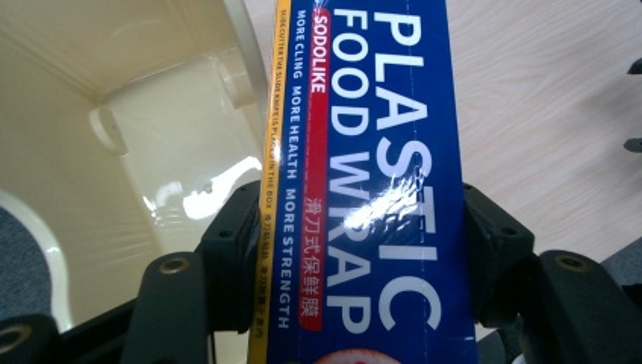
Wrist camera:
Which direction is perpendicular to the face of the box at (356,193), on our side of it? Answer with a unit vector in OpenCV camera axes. (0.04, -0.29, -0.95)
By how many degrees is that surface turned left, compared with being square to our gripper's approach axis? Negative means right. -3
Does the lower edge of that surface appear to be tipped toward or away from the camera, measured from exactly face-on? Toward.
